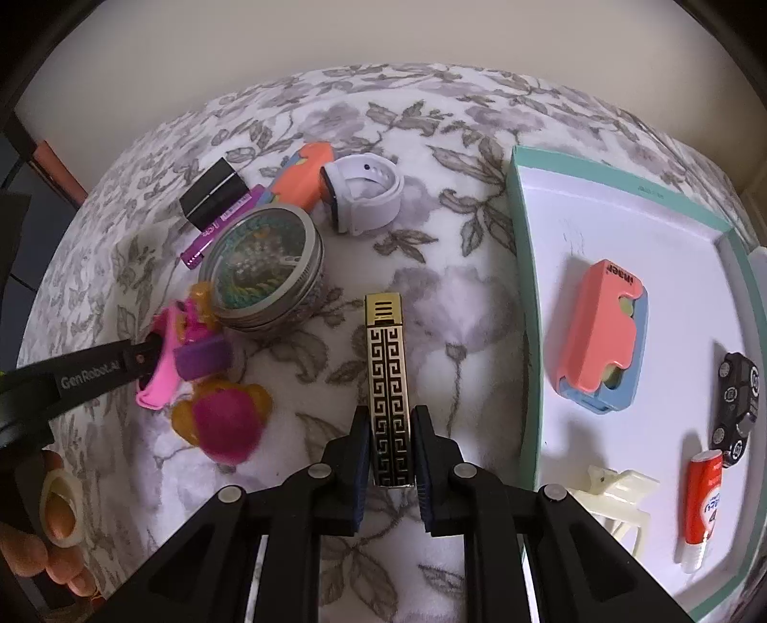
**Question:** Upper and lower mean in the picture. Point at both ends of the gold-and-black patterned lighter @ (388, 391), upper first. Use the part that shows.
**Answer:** (383, 292) and (393, 488)

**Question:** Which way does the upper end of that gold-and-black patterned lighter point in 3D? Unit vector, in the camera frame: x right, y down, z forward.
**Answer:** x=-0.04, y=-0.92, z=0.39

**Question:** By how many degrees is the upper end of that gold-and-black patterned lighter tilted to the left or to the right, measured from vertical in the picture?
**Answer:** 3 degrees to the left.

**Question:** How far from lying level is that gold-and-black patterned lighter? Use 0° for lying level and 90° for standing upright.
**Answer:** 2 degrees.

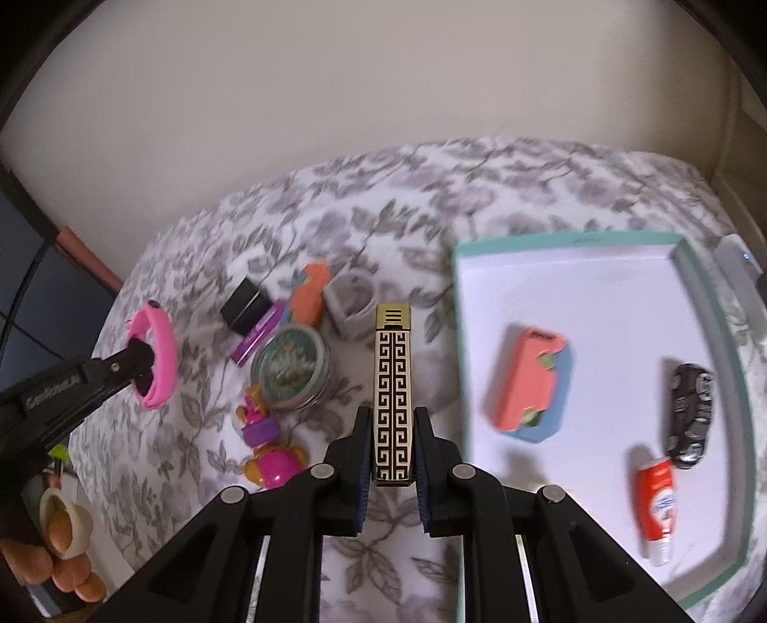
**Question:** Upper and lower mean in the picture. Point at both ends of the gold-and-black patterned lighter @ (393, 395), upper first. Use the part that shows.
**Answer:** (392, 303) and (393, 485)

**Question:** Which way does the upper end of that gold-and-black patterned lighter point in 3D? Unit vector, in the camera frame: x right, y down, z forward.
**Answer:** x=0.01, y=-0.82, z=0.57

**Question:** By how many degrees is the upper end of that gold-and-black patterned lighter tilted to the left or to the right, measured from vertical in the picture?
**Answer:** 0 degrees.

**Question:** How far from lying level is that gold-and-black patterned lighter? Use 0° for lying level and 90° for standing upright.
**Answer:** 2 degrees.

